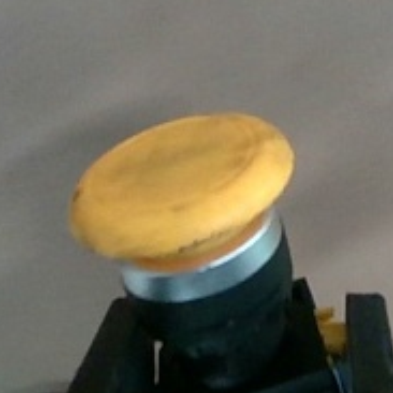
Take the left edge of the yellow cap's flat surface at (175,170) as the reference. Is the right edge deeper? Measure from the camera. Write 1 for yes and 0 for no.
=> 0
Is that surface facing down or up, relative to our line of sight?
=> Up
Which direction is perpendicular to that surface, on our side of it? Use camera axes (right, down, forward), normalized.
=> [-0.27, -0.80, -0.54]
